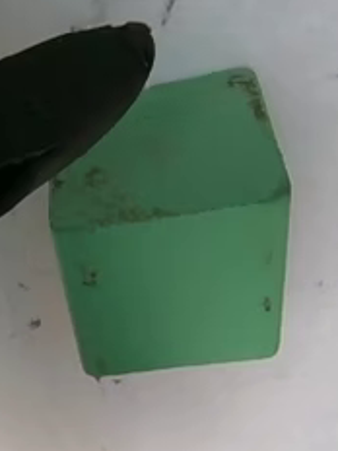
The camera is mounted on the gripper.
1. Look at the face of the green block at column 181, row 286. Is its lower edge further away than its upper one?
Yes.
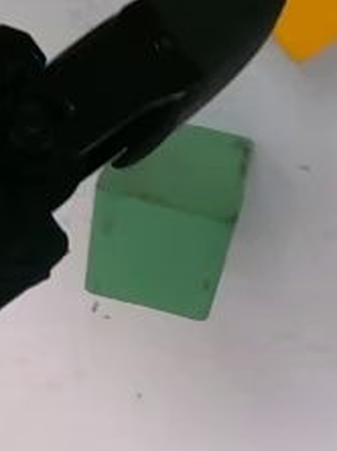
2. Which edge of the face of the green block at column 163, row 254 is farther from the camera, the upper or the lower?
Lower.
